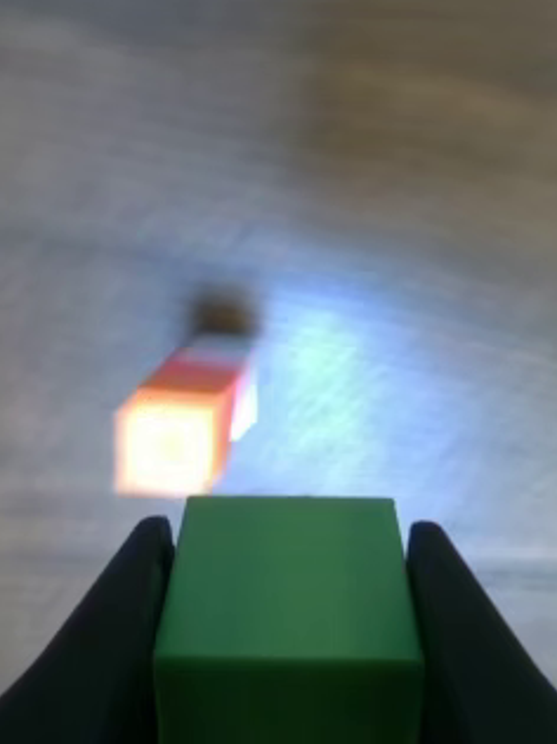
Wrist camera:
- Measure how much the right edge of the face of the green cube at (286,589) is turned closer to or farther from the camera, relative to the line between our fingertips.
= 1° closer
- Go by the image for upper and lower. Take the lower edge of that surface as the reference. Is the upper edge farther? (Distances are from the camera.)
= yes
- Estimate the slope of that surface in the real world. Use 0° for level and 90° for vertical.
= 70°
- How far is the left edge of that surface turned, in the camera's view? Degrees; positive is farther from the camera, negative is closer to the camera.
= 0
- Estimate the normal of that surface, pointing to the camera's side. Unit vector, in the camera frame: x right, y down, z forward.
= x=-0.01, y=-0.84, z=-0.55
